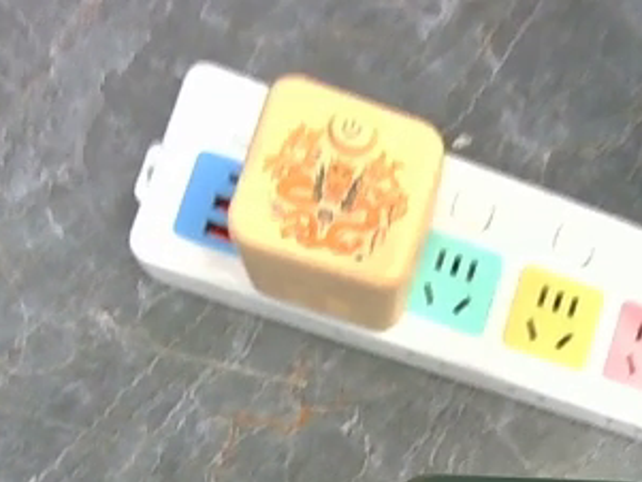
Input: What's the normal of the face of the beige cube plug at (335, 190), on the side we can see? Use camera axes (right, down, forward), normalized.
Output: (-0.03, -0.33, -0.94)
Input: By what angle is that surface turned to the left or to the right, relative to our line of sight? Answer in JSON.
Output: {"direction": "left", "degrees": 1}
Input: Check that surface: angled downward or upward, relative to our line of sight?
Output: up
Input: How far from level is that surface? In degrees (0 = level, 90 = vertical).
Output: 0 deg
